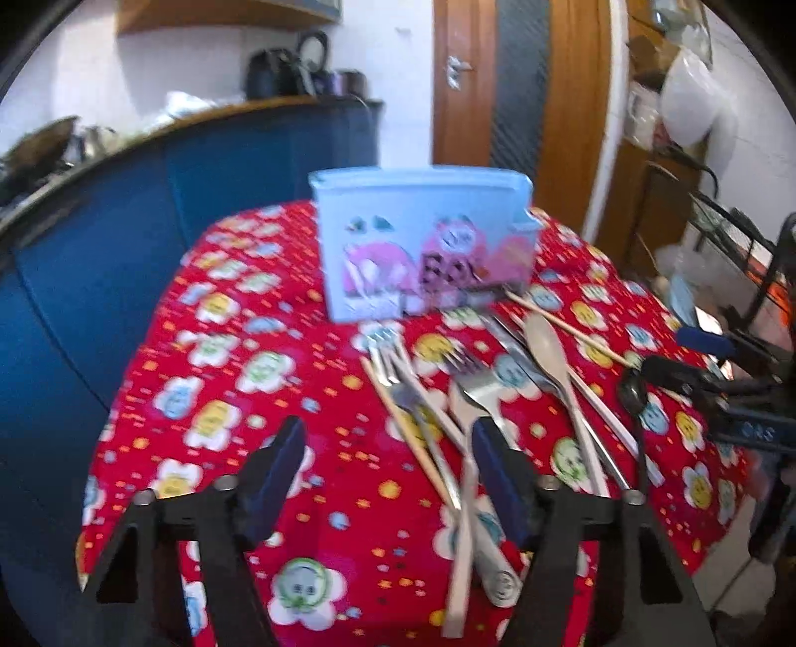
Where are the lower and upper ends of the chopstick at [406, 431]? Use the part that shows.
[452, 504] and [362, 357]
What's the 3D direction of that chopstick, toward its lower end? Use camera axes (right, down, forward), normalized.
x=0.46, y=0.59, z=-0.66
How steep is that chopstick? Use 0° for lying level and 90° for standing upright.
0°
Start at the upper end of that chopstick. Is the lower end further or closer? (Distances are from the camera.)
closer
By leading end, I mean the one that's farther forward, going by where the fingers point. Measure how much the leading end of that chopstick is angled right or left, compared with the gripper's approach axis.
29° left
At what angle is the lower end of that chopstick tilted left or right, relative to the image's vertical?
32° right
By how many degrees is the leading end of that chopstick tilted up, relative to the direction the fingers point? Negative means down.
29
